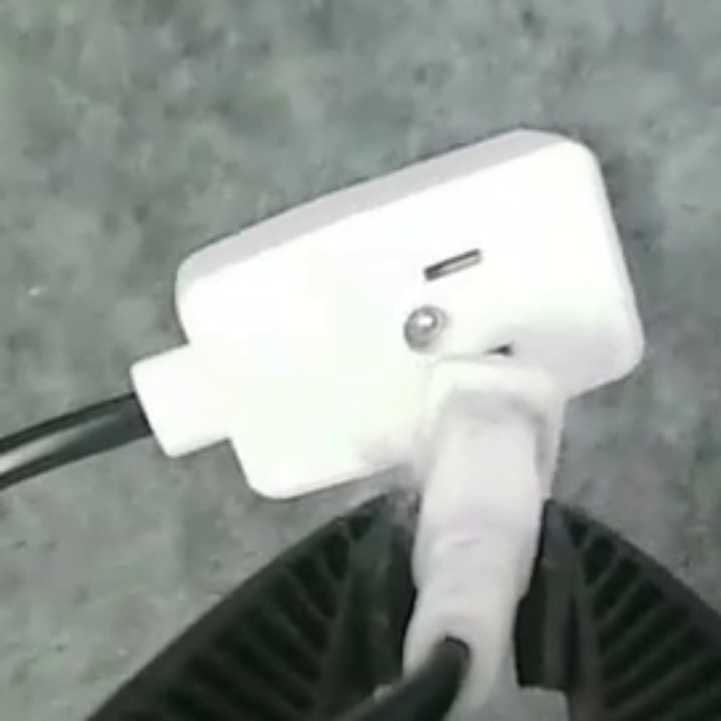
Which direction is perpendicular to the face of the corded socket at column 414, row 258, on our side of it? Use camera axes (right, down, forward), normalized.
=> x=0.09, y=0.31, z=-0.95
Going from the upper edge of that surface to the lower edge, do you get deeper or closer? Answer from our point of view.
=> deeper
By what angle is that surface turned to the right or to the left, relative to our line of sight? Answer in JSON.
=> {"direction": "right", "degrees": 8}
